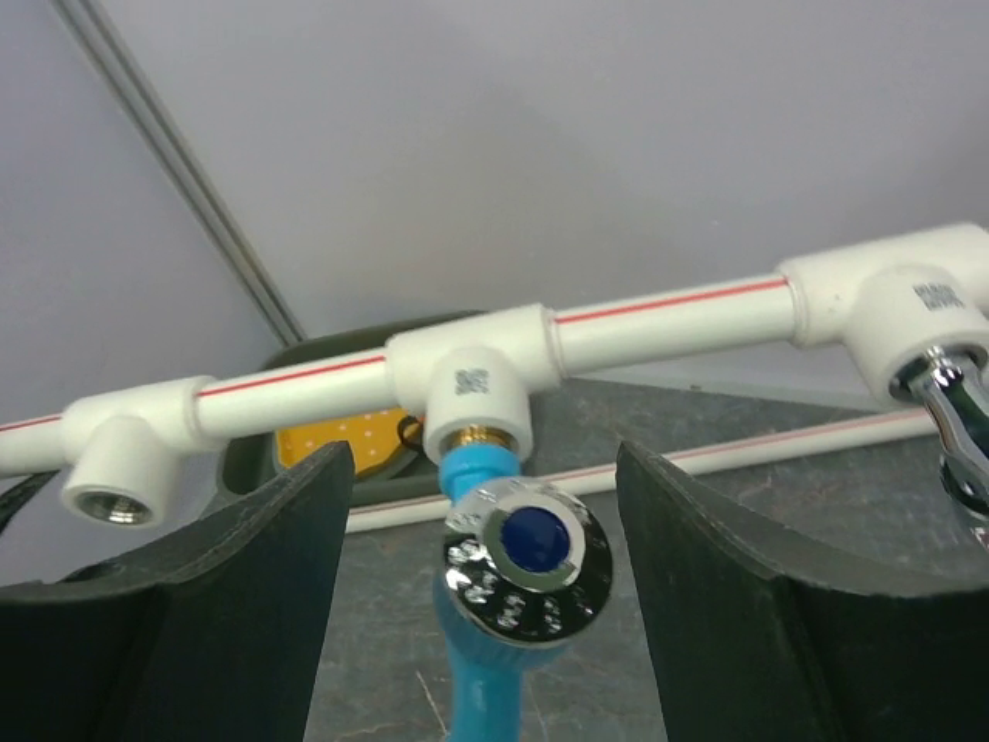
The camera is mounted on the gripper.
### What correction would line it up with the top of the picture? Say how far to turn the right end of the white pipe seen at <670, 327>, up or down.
turn it 11° down

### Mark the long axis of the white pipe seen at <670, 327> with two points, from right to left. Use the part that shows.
<793, 304> and <559, 348>

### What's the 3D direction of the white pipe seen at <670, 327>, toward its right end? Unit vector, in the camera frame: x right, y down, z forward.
(0.97, -0.18, -0.18)

